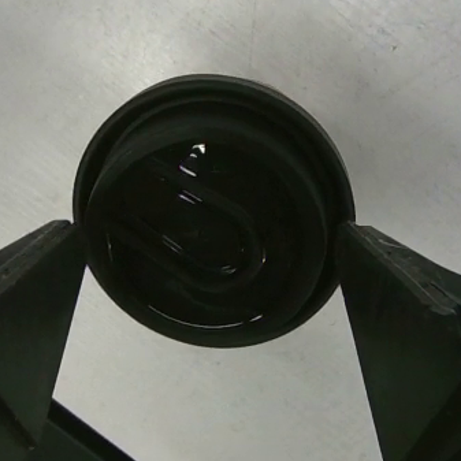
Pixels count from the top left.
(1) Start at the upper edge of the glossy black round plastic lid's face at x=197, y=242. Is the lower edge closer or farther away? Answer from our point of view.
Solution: Farther away.
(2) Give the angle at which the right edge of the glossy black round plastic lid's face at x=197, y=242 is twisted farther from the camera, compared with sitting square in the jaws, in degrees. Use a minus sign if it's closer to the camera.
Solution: -8
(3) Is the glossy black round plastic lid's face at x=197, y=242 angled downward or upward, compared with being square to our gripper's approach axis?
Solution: Upward.
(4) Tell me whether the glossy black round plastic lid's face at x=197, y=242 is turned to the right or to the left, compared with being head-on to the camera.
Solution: To the left.
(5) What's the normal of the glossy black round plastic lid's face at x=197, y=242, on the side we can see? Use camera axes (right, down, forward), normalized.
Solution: (-0.09, 0.46, -0.88)
